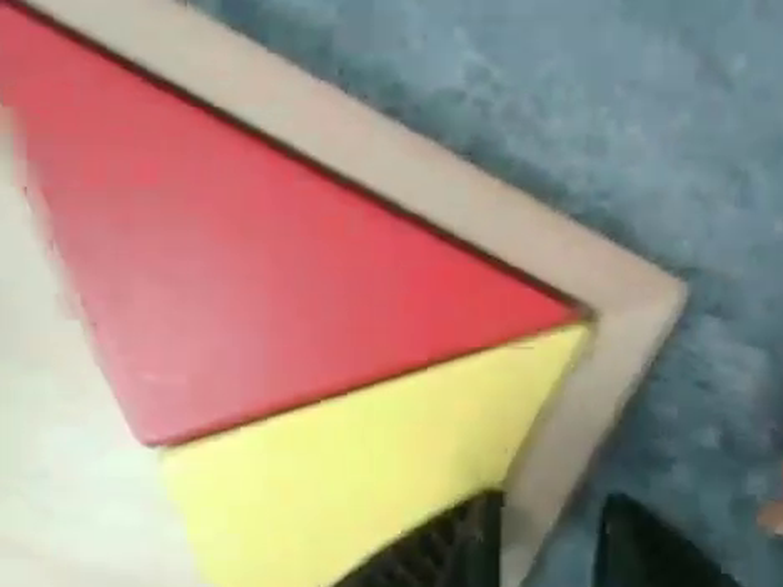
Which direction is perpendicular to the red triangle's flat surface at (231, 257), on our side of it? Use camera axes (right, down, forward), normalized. x=-0.18, y=0.17, z=-0.97
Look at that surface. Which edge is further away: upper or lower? Lower.
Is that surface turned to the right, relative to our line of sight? No.
